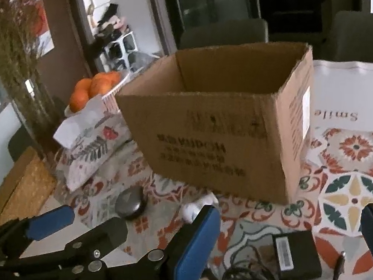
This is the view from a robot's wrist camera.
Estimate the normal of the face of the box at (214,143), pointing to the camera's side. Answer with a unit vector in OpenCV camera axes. [-0.54, 0.65, -0.54]
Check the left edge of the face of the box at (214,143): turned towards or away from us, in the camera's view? Away.
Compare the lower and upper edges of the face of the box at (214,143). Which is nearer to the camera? Upper.
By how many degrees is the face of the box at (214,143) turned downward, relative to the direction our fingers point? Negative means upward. 29
